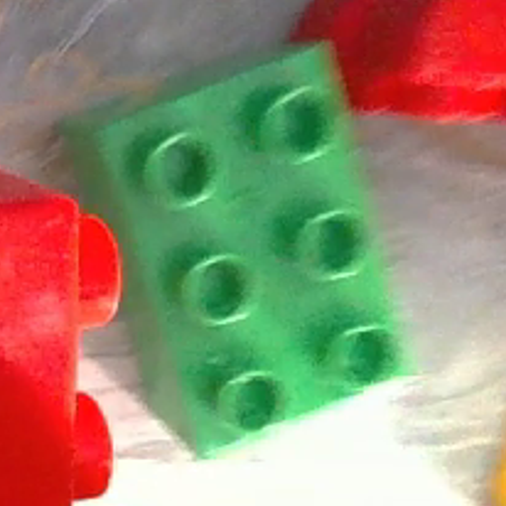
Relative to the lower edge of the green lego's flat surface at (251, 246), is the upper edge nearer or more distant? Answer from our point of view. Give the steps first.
Normal (right, down, forward): x=0.40, y=0.16, z=-0.90
Result: Nearer.

